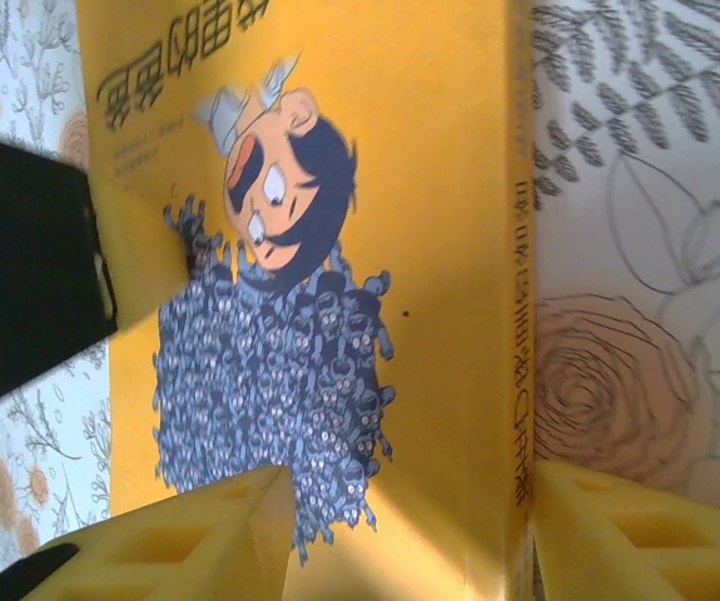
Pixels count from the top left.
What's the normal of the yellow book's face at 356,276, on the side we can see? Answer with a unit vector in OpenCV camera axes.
[-0.62, 0.05, -0.78]
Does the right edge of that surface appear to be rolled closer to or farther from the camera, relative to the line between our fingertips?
Closer to the camera
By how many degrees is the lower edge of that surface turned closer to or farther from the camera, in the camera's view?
Farther from the camera by 1°
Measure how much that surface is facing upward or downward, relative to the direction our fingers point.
Upward by 22°
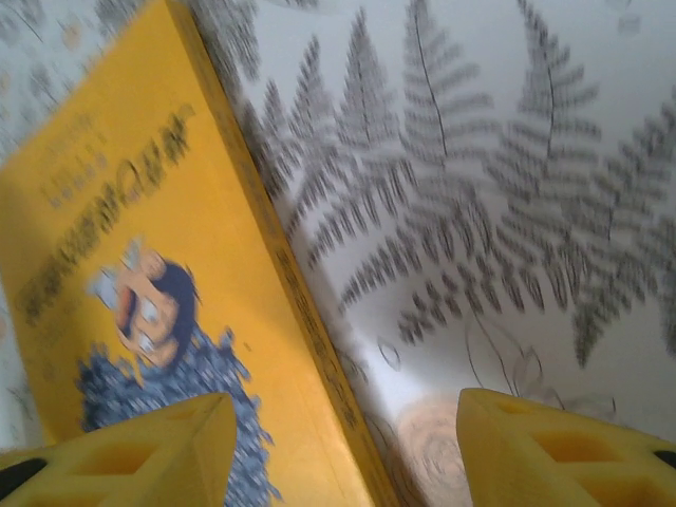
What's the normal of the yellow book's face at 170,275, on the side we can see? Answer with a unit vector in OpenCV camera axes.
[-0.45, -0.04, -0.89]
